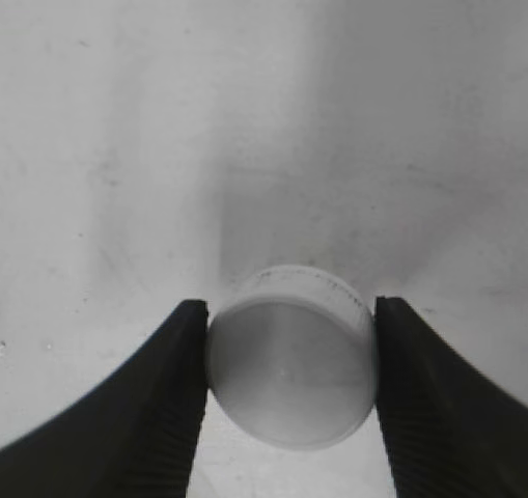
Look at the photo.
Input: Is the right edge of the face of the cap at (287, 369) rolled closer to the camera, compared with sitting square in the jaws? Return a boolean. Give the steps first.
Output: Normal (right, down, forward): (-0.24, 0.26, -0.94)
Line between the fingertips: (1.00, 0.00, -0.04)
Result: True
